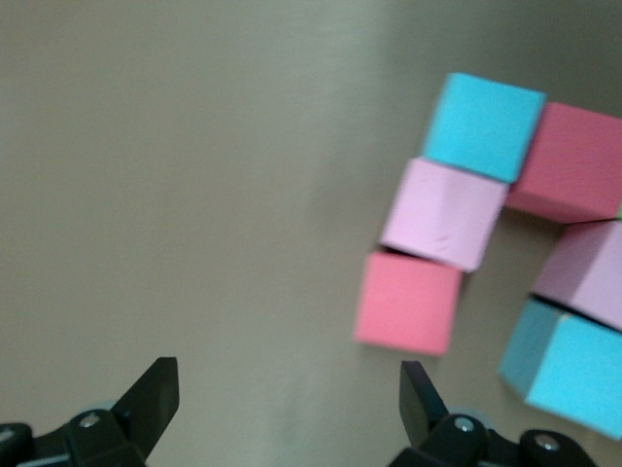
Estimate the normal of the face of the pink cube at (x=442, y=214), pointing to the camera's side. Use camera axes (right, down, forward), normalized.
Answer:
[-0.13, -0.03, -0.99]
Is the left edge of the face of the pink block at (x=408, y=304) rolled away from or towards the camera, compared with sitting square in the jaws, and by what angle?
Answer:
7° away from the camera
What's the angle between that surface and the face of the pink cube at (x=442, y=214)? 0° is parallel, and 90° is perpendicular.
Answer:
1°
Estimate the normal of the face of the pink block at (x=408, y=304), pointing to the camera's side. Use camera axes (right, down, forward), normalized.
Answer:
[-0.14, -0.02, -0.99]
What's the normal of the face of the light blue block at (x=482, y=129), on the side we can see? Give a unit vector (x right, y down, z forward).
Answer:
[-0.21, 0.09, -0.97]
